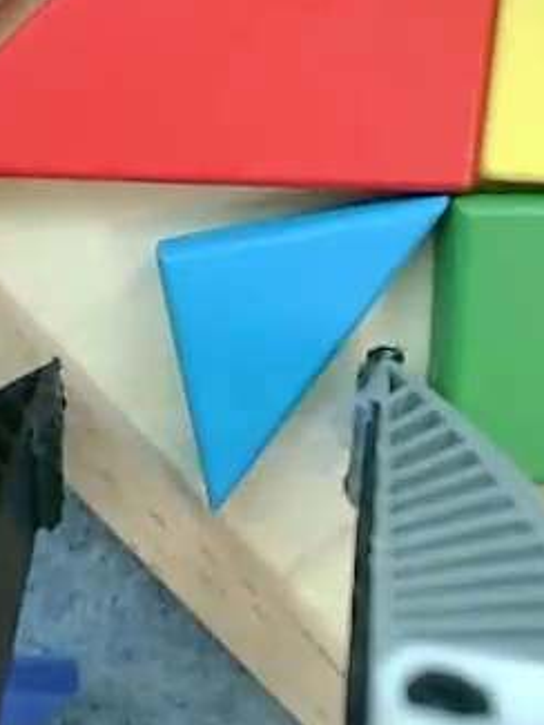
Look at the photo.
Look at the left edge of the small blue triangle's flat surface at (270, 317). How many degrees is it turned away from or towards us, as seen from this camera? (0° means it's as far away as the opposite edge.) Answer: 6 deg towards
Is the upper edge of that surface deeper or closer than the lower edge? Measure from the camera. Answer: closer
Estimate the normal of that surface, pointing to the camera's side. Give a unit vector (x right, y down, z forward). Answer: [0.09, 0.33, -0.94]
